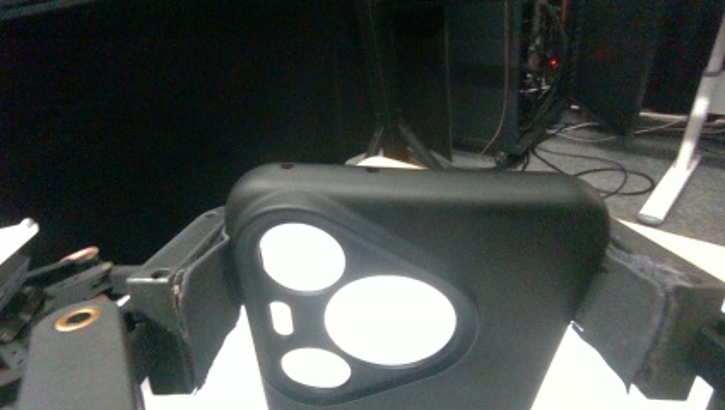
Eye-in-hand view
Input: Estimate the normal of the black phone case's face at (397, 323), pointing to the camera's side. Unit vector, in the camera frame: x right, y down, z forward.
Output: [-0.04, 0.40, -0.92]
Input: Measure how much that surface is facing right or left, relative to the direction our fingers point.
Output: 3° left.
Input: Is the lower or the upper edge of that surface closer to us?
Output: Upper.
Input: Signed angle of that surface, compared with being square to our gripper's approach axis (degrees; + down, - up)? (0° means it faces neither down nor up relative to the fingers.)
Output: 6
